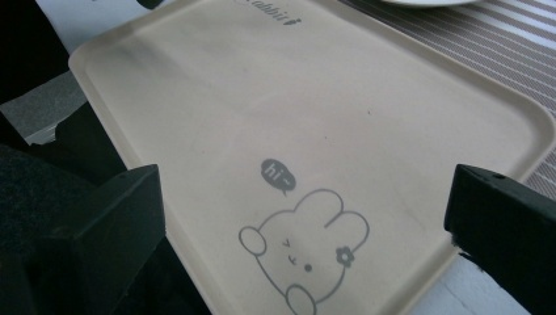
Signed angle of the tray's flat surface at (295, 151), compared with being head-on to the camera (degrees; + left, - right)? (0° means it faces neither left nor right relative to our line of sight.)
2
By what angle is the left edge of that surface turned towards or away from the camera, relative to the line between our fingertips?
5° away from the camera
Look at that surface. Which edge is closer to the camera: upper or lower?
the lower edge
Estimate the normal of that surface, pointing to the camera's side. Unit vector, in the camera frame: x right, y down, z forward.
x=-0.09, y=-0.54, z=-0.84
